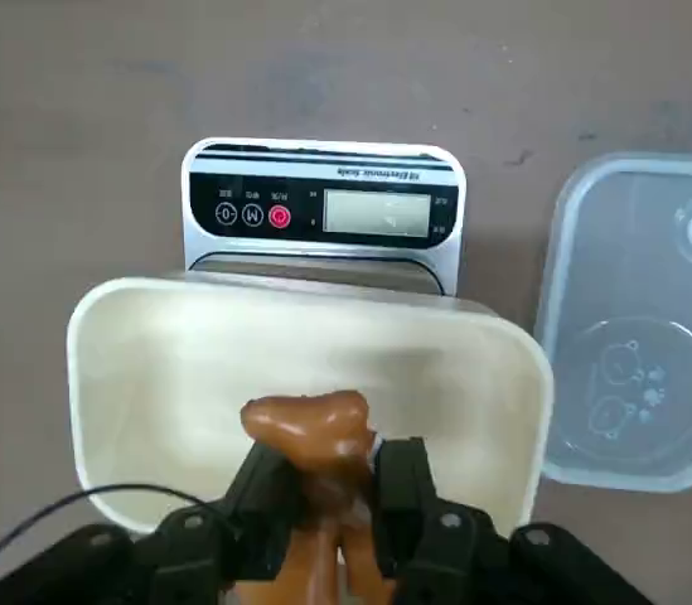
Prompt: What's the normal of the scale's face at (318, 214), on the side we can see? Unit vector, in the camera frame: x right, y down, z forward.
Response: x=-0.12, y=0.20, z=-0.97

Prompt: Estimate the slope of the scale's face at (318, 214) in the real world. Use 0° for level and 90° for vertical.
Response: 2°.

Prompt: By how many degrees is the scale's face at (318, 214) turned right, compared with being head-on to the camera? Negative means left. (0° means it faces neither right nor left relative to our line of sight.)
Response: -10

